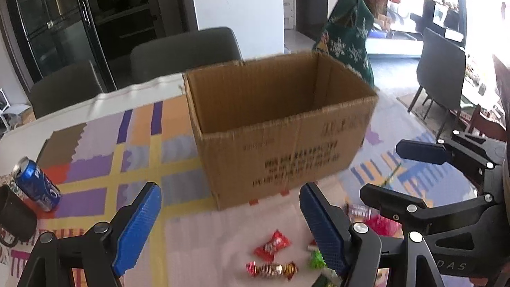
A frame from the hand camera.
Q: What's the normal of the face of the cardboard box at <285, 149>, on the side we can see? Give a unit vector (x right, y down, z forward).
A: x=0.31, y=0.70, z=-0.64
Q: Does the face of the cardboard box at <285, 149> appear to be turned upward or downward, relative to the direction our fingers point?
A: Downward
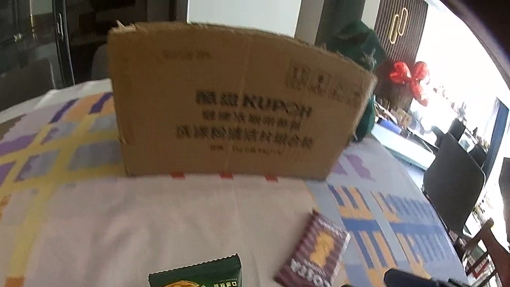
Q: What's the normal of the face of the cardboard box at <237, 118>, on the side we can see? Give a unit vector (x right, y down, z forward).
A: x=0.23, y=0.56, z=-0.80
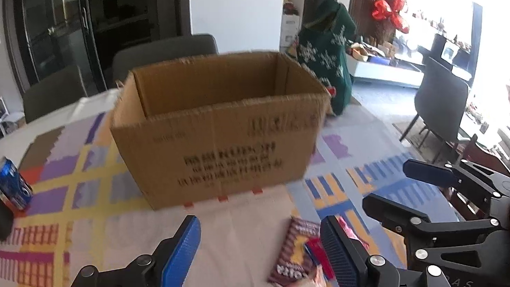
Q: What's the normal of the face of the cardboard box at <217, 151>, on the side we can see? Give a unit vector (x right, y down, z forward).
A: x=0.28, y=0.67, z=-0.69
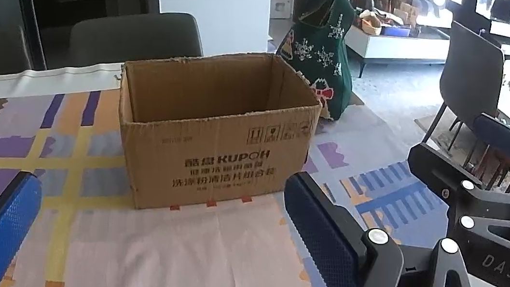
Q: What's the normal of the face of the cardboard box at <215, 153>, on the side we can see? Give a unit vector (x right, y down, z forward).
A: x=0.30, y=0.67, z=-0.68
